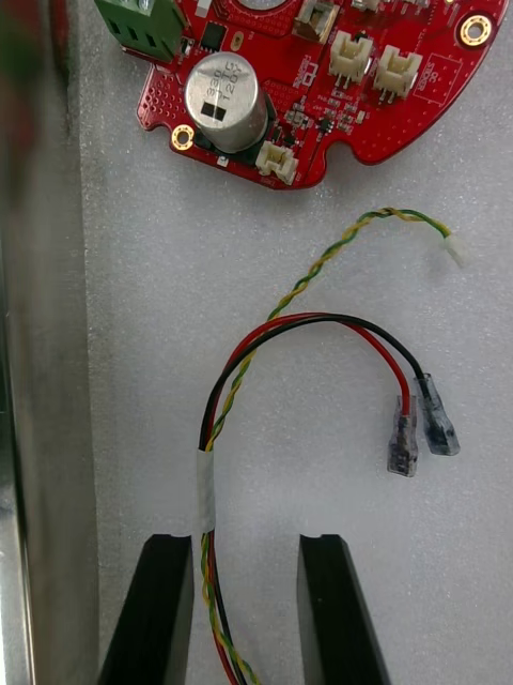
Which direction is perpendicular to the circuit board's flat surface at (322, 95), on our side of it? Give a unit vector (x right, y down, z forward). x=-0.18, y=0.11, z=-0.98
